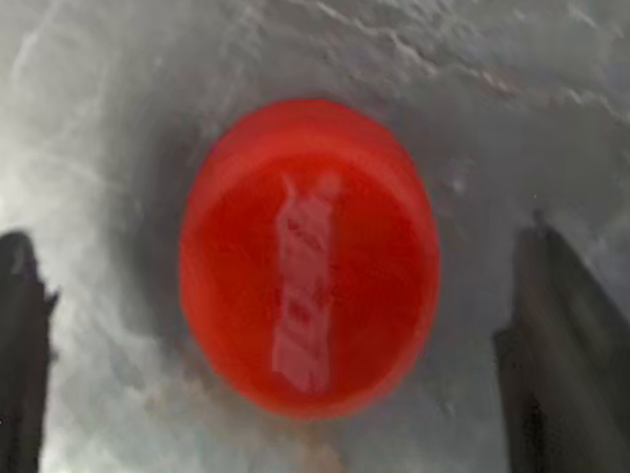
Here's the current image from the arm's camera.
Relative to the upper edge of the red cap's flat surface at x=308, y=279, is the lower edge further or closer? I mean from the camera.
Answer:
further
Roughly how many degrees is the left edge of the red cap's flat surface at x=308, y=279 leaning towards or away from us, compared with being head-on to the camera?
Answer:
0°
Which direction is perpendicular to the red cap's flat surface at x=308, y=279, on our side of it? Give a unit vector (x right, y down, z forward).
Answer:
x=0.01, y=0.29, z=-0.96
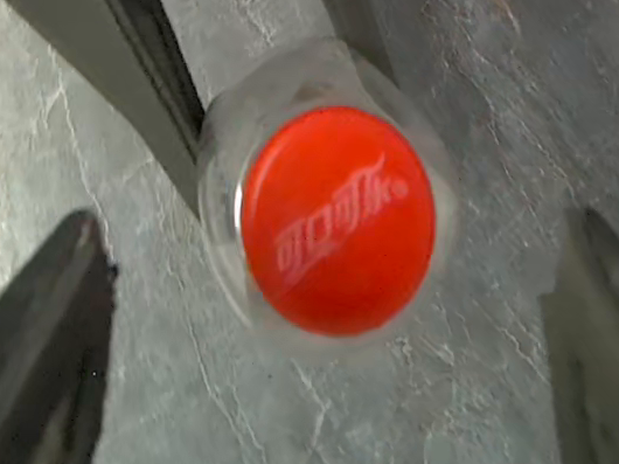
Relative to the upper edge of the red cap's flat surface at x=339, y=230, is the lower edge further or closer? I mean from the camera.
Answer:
further
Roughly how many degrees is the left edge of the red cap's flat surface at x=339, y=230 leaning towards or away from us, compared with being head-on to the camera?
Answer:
5° towards
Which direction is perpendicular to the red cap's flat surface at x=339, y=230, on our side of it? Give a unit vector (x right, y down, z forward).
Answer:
x=0.06, y=0.30, z=-0.95
